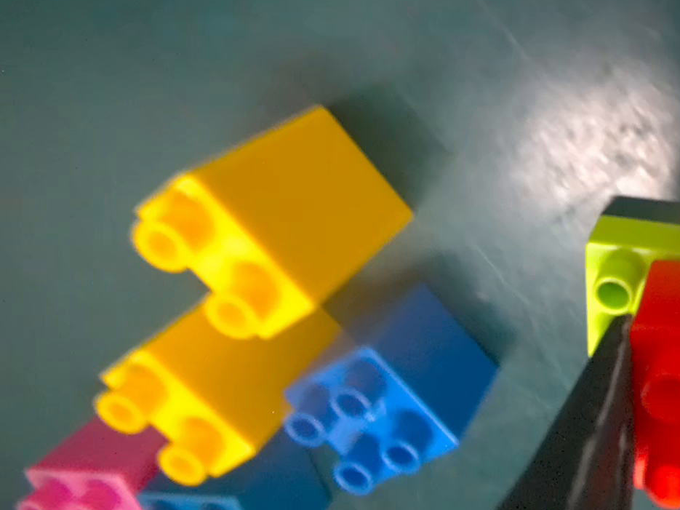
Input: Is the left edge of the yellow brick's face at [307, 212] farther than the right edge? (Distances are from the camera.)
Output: no
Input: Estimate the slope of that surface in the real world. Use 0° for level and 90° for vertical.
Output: 83°
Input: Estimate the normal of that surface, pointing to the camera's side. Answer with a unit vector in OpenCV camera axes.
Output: x=0.42, y=-0.25, z=-0.87
